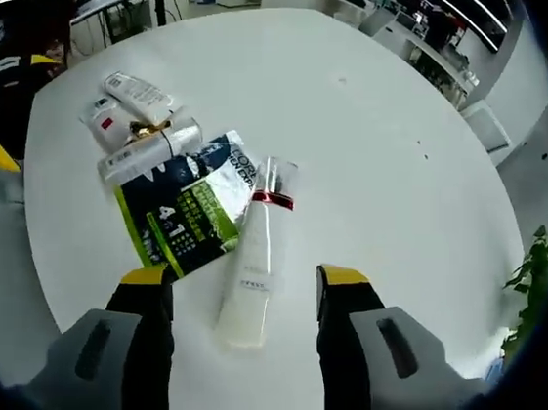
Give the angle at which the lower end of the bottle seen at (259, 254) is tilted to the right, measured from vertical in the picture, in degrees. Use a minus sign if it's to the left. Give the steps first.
Ends: lower (235, 347); upper (278, 158)
Result: -13
